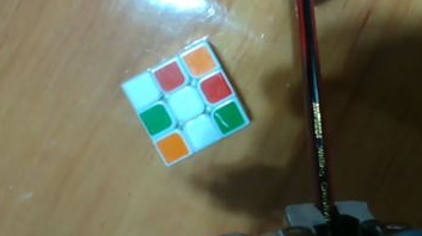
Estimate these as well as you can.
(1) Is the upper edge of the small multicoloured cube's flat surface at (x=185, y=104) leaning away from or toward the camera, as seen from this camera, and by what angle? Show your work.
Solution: Normal (right, down, forward): [0.00, 0.14, -0.99]
Result: toward the camera by 7°
